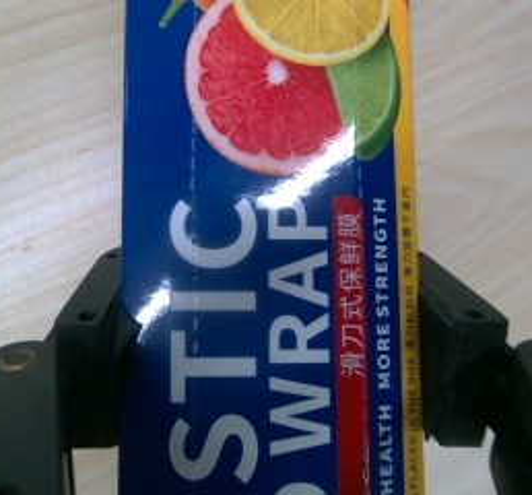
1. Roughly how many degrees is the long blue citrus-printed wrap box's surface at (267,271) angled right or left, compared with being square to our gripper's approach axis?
right by 1 degree
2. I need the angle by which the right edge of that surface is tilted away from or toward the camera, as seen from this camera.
away from the camera by 7 degrees
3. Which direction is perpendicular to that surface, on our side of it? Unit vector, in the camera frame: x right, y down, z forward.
x=0.12, y=-0.10, z=-0.99
